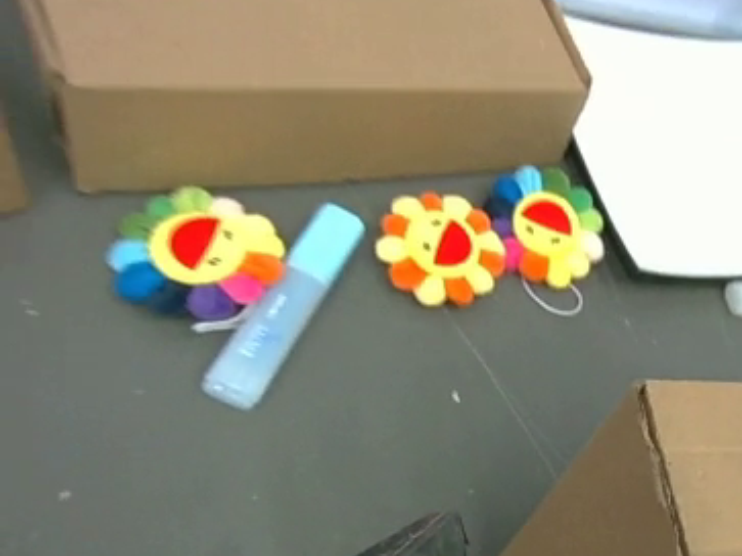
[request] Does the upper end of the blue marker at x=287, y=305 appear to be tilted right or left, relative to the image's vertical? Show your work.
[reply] Ends: upper x=350, y=211; lower x=222, y=402
Result: right
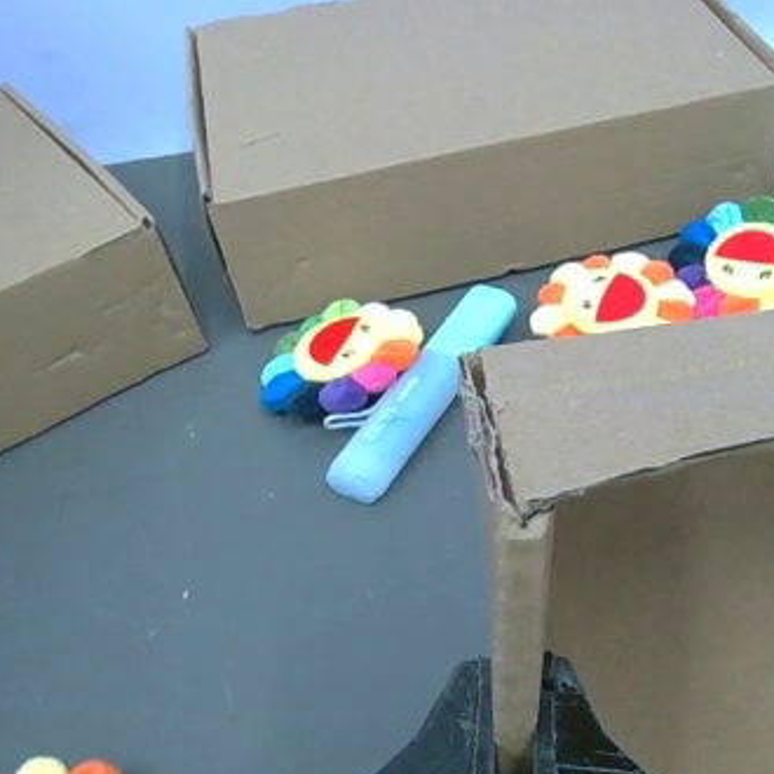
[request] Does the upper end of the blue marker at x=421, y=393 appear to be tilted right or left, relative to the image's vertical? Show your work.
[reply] Ends: upper x=500, y=286; lower x=344, y=498
Result: right
